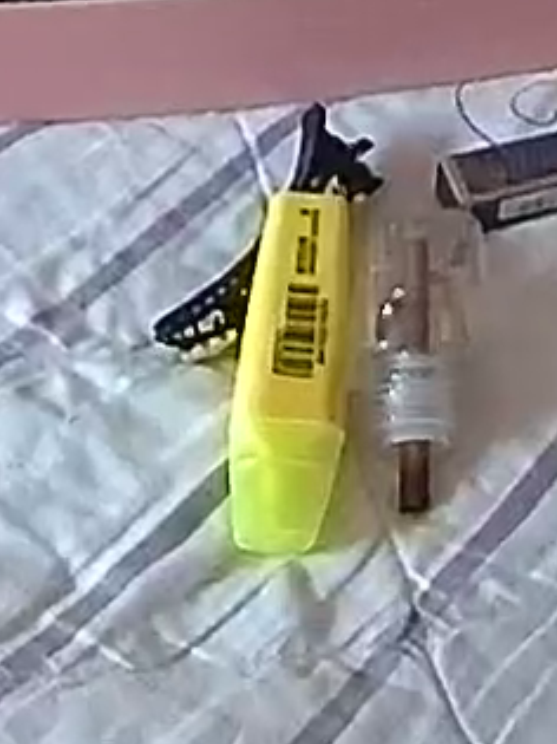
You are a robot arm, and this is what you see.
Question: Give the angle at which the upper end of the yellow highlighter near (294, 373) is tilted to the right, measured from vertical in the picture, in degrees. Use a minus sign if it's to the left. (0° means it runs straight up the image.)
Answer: 6

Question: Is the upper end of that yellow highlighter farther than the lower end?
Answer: yes

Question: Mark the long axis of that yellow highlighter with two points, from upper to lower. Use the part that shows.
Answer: (309, 190) and (273, 554)

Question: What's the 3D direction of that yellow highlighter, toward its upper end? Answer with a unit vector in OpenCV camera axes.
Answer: x=0.06, y=-0.85, z=0.52

